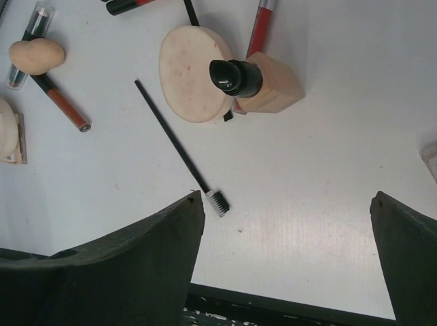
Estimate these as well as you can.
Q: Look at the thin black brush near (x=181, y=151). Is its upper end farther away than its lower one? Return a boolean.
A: True
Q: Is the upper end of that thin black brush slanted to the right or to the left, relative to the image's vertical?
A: Left
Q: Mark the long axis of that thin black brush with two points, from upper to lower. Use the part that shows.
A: (x=135, y=80) and (x=223, y=215)
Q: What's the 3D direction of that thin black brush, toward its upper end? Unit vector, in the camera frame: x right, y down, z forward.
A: [-0.53, -0.82, 0.22]
